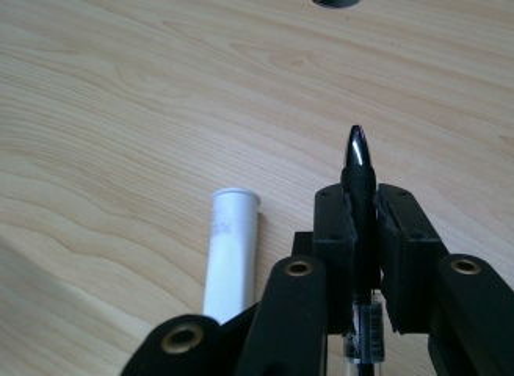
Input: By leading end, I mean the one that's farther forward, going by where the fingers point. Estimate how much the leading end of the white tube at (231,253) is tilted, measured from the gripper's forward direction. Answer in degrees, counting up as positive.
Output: 46
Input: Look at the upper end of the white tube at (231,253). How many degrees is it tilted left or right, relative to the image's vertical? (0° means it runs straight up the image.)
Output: Right by 6°.
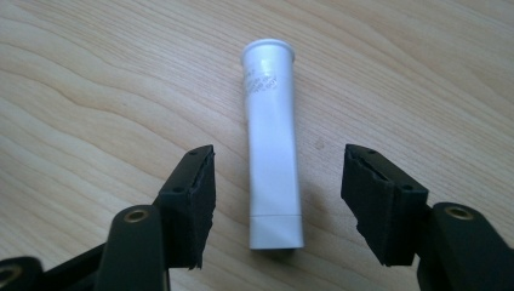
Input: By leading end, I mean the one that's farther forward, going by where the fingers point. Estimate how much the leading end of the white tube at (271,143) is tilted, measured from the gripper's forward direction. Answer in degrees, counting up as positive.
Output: 54
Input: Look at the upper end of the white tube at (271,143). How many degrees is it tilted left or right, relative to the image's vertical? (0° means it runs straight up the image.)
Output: Left by 2°.
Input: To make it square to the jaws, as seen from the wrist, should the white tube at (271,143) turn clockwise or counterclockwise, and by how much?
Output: Turn it clockwise by 2°.
